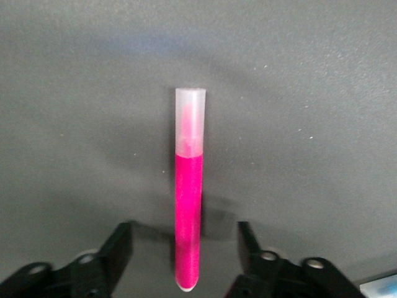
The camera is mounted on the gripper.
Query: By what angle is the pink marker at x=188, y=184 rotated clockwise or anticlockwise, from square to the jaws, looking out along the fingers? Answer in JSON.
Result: {"direction": "clockwise", "degrees": 2}
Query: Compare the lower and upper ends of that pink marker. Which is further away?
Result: Lower
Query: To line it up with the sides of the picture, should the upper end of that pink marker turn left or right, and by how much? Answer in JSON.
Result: {"turn": "left", "degrees": 1}
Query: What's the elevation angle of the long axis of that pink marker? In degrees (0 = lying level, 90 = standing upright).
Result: 3°
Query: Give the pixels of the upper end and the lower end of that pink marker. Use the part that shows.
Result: x=189, y=88 and x=187, y=291
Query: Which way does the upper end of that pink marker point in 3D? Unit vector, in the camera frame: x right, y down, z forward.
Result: (0.02, -0.96, -0.27)
